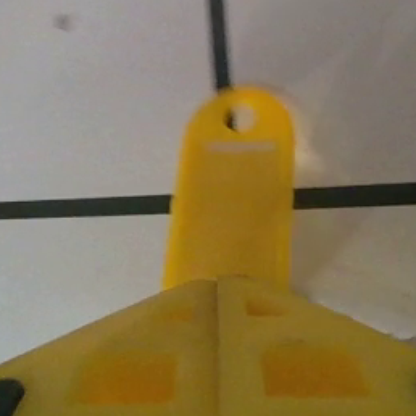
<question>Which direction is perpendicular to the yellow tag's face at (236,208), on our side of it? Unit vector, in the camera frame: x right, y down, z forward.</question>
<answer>(-0.20, -0.10, -0.97)</answer>
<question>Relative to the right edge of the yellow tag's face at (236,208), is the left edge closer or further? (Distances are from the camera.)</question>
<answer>further</answer>
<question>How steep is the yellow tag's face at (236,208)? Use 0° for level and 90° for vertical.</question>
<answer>16 degrees</answer>
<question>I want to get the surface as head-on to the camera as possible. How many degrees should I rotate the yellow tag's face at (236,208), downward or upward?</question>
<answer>turn it 5 degrees down</answer>
